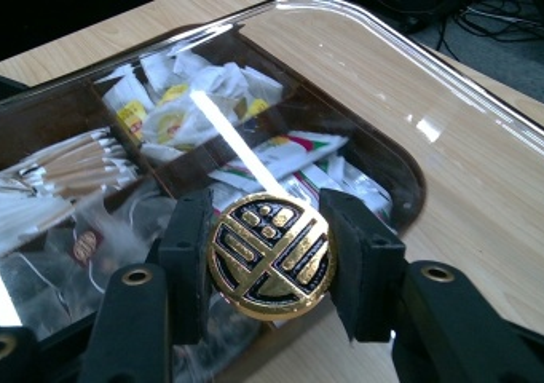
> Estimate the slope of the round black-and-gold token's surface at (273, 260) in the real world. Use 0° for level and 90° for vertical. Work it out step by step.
Normal (right, down, forward): x=0.01, y=-0.50, z=-0.86
Up: x=0.01, y=-0.58, z=-0.81
Result: 5°
